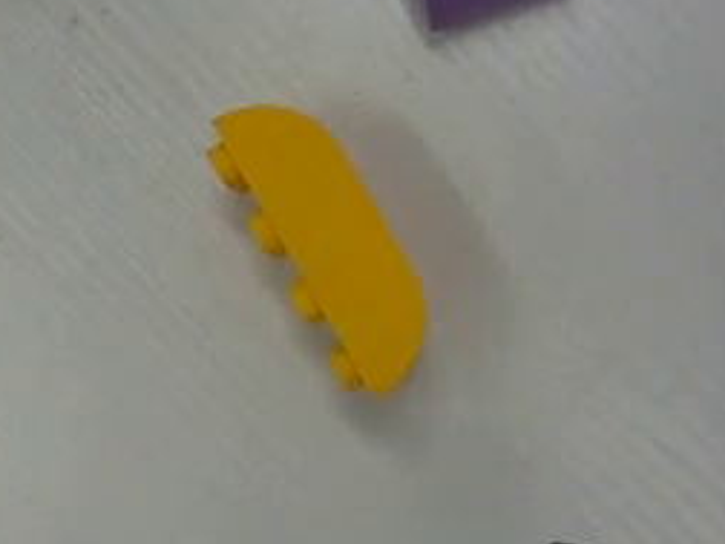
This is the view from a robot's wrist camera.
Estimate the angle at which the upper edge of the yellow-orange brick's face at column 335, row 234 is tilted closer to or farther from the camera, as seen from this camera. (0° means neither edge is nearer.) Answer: 3 degrees farther
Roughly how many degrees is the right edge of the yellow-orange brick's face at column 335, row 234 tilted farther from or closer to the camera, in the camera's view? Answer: 2 degrees closer
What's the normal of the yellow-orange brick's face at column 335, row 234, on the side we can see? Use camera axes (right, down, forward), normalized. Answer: [-0.01, -0.02, -1.00]
